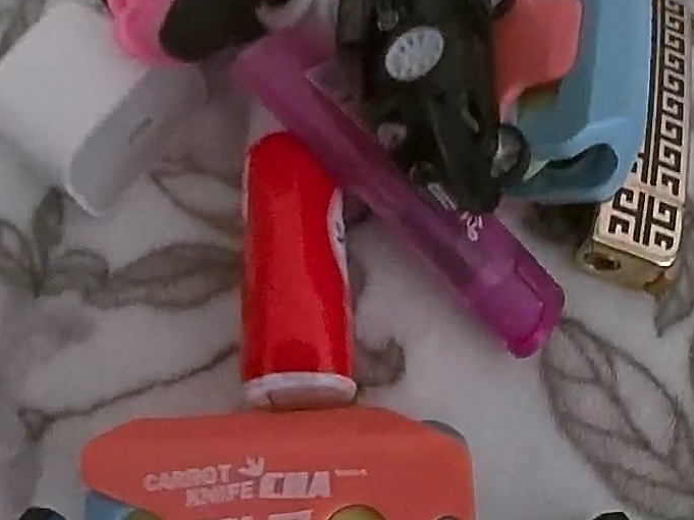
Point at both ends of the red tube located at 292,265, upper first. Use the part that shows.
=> 280,122 and 305,408
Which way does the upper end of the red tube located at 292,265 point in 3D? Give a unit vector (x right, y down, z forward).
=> [-0.11, -0.90, 0.41]
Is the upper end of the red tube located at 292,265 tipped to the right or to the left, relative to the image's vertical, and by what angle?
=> 5 degrees left
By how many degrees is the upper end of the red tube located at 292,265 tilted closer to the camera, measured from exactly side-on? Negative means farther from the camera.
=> -26
